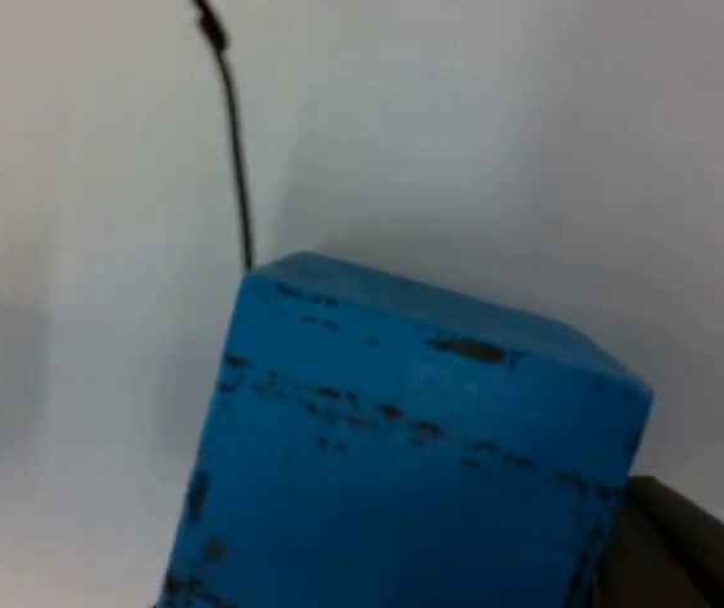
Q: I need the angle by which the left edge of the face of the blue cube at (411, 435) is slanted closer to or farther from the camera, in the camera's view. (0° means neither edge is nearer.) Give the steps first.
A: Normal (right, down, forward): [-0.10, 0.14, -0.99]
Result: farther from the camera by 3 degrees
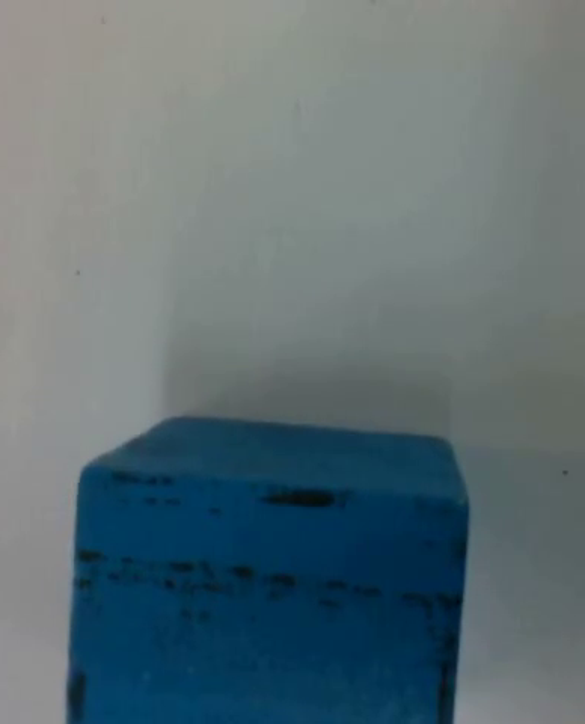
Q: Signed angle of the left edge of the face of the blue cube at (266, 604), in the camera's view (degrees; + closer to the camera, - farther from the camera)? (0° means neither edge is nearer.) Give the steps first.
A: Normal (right, down, forward): [-0.14, 0.04, -0.99]
Result: -10
